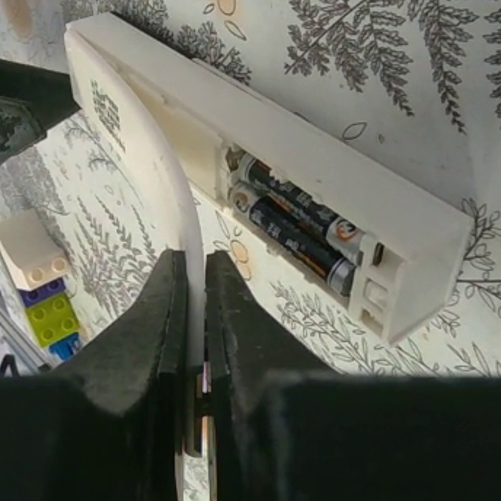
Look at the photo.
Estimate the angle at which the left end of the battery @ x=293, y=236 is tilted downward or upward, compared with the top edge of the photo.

39° up.

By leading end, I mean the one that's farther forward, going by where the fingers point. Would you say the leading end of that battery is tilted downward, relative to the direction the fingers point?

Yes.

